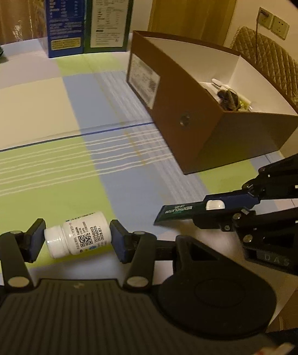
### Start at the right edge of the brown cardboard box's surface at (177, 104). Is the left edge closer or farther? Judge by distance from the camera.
farther

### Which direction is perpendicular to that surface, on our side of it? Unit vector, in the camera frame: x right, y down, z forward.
x=-0.88, y=0.18, z=-0.44

